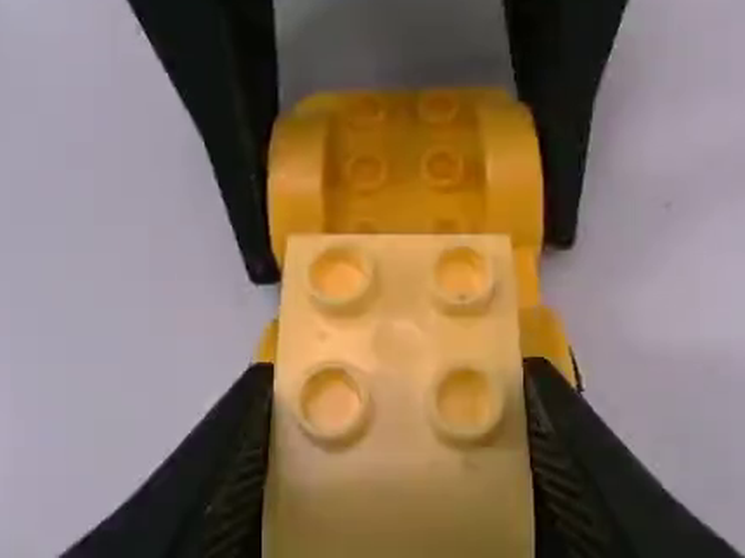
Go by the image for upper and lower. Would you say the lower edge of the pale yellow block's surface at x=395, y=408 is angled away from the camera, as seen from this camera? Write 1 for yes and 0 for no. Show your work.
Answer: Normal (right, down, forward): x=-0.06, y=-0.34, z=-0.94
Result: 0
